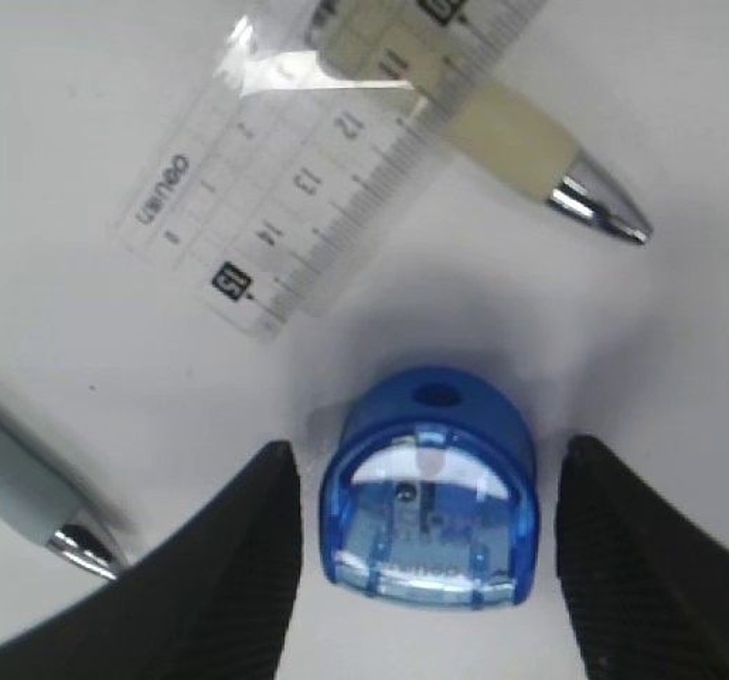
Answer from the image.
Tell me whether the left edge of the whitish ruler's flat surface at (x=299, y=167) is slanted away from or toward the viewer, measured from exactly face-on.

away

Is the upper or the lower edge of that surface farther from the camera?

lower

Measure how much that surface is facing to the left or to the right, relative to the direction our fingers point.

left by 7°

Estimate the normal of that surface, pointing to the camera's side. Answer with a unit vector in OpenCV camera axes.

(-0.18, 0.41, -0.90)

